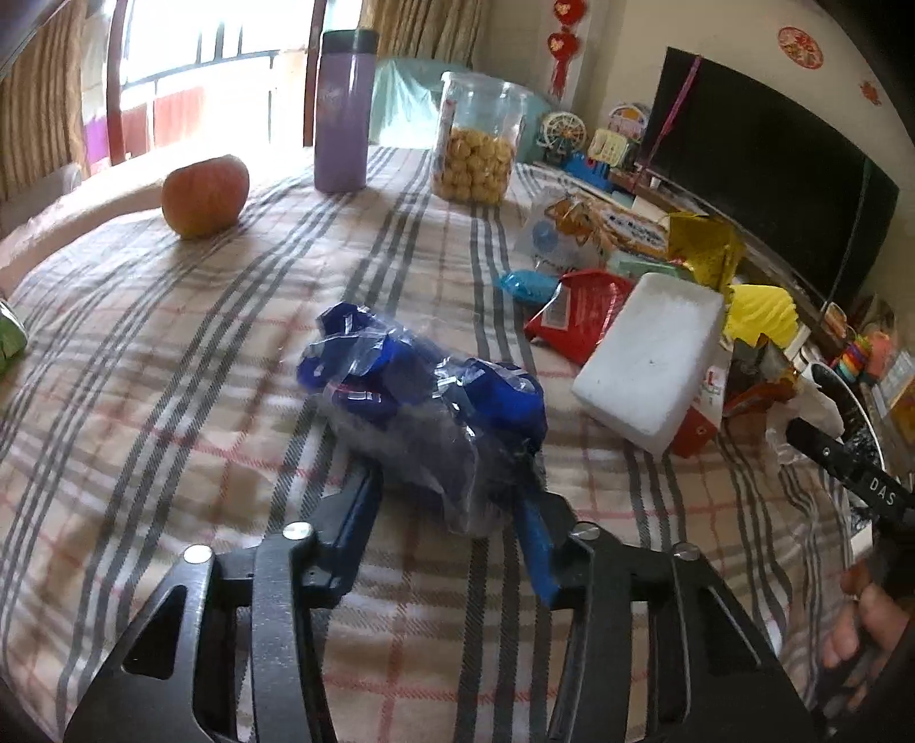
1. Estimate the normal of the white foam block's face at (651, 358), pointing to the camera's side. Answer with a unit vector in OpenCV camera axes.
(-0.54, -0.51, -0.67)
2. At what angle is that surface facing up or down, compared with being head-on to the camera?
up by 33 degrees
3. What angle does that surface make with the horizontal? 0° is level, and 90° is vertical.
44 degrees
